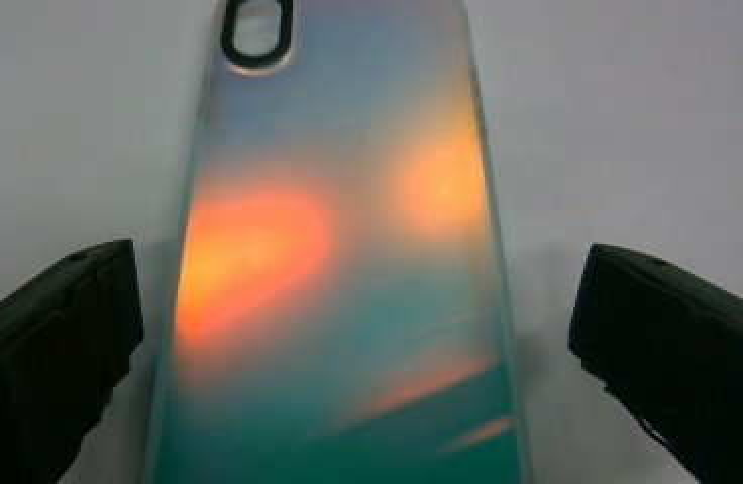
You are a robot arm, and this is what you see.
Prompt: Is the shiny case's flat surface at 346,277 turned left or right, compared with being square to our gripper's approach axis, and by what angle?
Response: 0°

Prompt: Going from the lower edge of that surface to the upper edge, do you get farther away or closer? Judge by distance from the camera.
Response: Farther away

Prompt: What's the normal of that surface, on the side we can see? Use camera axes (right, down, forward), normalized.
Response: x=0.12, y=-0.37, z=-0.92

